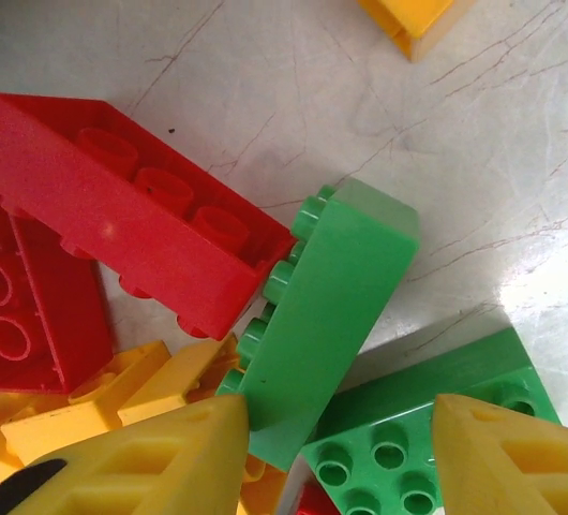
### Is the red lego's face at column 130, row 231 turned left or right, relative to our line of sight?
Left

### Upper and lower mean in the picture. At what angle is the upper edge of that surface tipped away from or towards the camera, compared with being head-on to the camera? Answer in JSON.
{"direction": "towards", "degrees": 17}

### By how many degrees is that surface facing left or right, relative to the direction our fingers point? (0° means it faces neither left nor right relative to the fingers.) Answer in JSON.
{"direction": "left", "degrees": 7}

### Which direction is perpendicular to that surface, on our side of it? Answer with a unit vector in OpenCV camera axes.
[-0.24, 0.29, -0.93]

